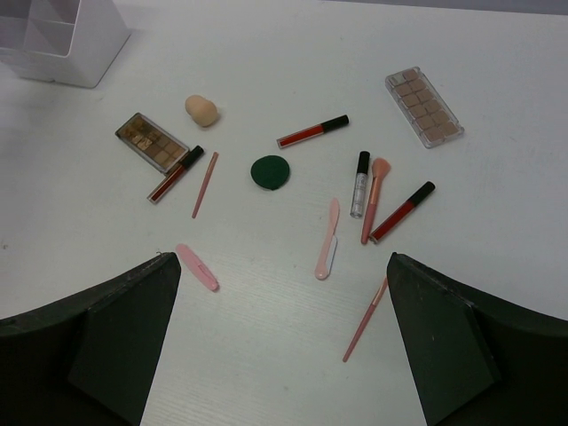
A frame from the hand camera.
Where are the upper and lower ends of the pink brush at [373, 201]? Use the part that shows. [382, 158] and [363, 243]
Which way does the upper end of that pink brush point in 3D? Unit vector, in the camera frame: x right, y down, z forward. x=0.28, y=-0.90, z=0.34
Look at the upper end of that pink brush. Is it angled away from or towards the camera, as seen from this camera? away from the camera
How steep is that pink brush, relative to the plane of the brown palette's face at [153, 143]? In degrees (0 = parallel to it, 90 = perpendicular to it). 0 degrees
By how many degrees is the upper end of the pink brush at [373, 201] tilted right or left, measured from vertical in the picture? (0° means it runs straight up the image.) 12 degrees right
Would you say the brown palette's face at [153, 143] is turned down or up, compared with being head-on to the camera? up
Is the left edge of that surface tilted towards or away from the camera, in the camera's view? away from the camera
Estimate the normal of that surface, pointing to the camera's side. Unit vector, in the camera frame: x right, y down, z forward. x=-0.14, y=-0.39, z=-0.91
